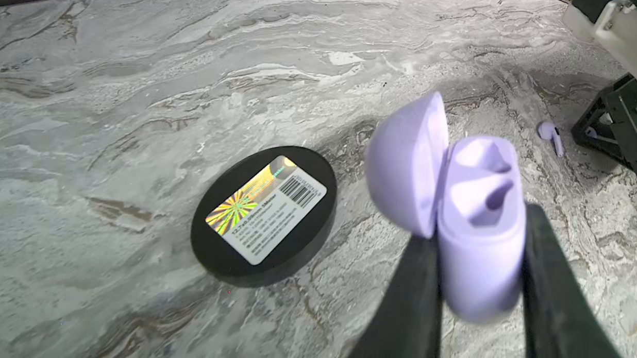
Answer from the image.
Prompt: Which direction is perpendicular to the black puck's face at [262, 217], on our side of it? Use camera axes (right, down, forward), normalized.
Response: [-0.14, -0.54, -0.83]

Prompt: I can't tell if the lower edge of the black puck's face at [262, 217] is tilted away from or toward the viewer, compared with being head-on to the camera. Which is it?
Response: toward

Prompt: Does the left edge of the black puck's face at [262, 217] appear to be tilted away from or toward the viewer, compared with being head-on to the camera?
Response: away

